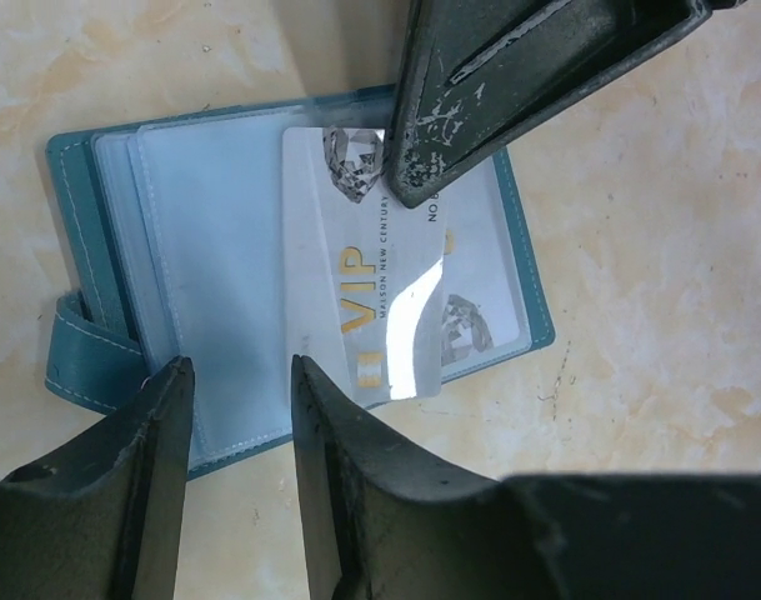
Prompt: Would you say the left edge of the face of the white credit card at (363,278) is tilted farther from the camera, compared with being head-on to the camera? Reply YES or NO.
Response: NO

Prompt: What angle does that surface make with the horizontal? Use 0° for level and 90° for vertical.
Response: 2°.

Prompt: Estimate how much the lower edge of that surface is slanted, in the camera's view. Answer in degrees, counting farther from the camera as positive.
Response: 0

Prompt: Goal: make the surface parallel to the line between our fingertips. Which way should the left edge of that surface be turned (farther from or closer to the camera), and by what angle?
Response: Turn it 18° farther from the camera.

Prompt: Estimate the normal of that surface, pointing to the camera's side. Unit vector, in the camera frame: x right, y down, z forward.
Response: x=0.54, y=0.03, z=-0.84

